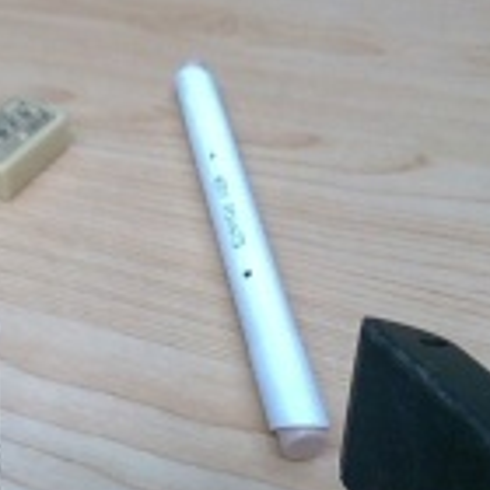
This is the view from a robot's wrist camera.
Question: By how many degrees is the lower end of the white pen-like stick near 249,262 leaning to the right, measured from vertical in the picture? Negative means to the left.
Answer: 17

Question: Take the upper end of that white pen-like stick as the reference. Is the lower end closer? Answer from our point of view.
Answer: yes

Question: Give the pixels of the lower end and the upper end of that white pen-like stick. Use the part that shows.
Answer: 308,457 and 187,64

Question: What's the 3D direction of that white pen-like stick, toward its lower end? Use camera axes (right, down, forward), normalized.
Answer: (0.22, 0.69, -0.69)

